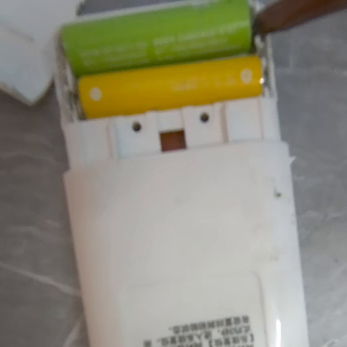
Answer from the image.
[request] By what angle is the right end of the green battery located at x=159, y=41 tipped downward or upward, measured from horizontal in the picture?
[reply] up by 4 deg
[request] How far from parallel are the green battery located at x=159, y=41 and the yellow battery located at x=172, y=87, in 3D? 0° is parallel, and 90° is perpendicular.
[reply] 4 deg
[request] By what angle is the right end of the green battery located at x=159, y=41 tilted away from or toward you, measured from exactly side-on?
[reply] toward by 6 deg
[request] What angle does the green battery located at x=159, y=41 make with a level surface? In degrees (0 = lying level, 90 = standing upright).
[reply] 1 deg
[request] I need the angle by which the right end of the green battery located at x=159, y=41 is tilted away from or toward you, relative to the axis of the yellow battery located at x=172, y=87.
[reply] toward by 3 deg
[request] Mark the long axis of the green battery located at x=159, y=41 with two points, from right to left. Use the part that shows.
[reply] x=251, y=35 and x=63, y=47
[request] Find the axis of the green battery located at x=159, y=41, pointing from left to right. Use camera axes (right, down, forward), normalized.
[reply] x=0.99, y=-0.08, z=-0.10
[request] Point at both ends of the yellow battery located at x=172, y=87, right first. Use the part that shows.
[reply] x=262, y=74 and x=80, y=100
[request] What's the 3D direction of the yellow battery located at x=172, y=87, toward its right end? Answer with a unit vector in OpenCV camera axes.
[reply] x=0.99, y=-0.15, z=-0.08
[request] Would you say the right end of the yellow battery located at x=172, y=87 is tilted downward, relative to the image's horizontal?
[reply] no
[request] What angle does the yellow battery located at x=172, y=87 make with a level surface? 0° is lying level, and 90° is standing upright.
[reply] 1 deg
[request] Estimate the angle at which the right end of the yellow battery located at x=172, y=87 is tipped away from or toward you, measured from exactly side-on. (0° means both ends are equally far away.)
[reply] toward by 3 deg
